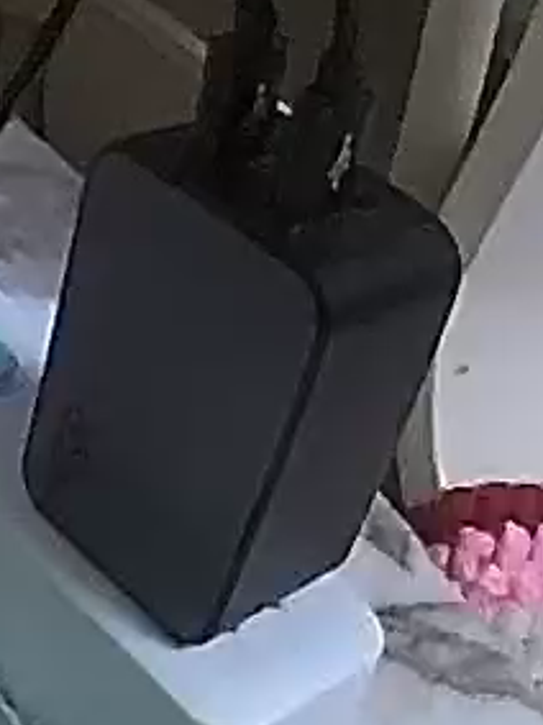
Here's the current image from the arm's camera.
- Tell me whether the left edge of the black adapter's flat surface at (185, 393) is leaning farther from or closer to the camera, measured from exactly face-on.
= farther from the camera
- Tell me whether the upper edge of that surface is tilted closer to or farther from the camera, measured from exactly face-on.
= closer to the camera
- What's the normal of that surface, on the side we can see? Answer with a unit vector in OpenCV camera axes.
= (-0.57, 0.28, -0.77)
